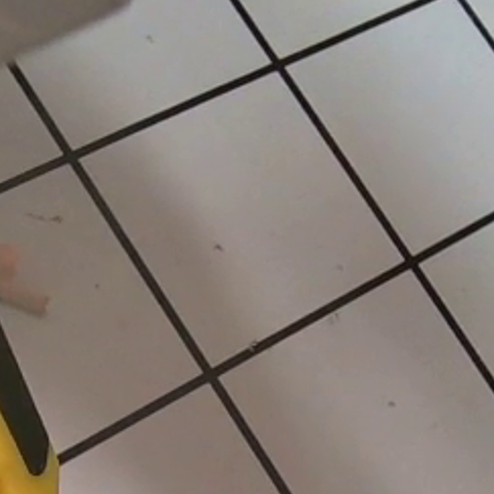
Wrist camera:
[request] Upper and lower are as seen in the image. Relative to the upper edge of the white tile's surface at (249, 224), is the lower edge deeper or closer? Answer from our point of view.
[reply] closer
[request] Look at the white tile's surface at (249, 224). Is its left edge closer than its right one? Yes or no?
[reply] yes
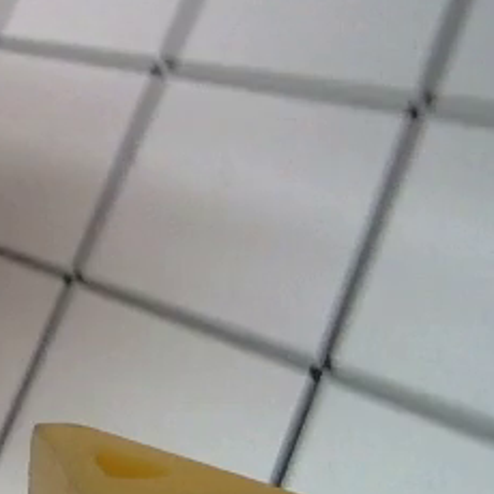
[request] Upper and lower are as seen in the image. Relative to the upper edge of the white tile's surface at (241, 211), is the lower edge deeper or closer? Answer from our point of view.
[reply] closer
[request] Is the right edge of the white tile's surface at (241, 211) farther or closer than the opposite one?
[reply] closer
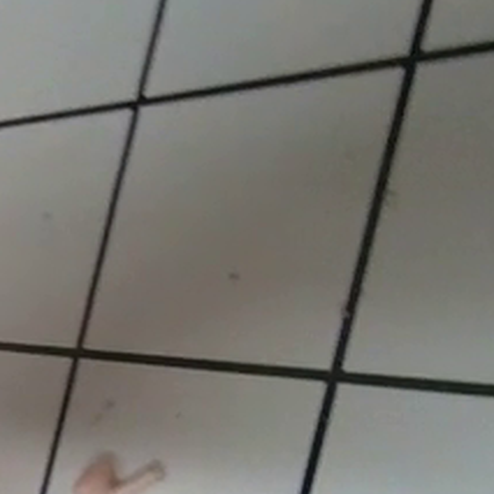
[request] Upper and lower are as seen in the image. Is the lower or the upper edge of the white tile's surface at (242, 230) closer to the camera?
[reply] lower
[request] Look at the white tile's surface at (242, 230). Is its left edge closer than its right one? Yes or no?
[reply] no
